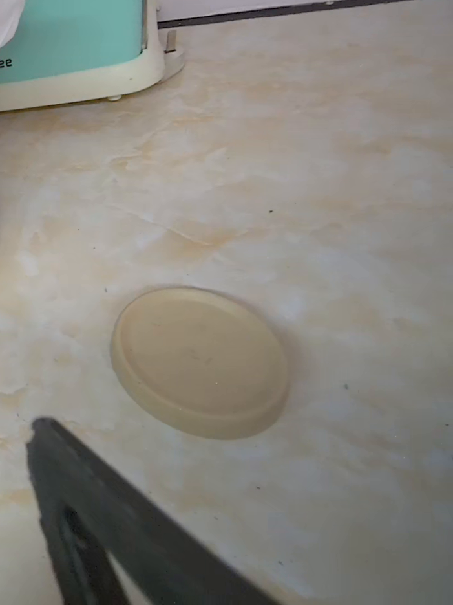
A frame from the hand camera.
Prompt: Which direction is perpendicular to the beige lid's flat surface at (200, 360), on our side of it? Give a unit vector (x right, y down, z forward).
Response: [0.21, -0.51, -0.83]

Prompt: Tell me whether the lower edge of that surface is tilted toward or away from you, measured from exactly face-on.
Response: Toward me

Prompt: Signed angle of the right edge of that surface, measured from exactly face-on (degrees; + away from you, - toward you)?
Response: 12

